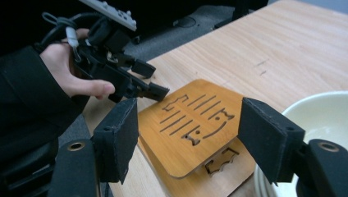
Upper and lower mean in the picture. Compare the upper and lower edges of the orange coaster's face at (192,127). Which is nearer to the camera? Lower.
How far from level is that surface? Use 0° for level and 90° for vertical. 18°.
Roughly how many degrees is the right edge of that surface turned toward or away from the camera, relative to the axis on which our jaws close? 17° toward.
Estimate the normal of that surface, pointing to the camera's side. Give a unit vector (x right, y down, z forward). [-0.29, -0.80, -0.53]
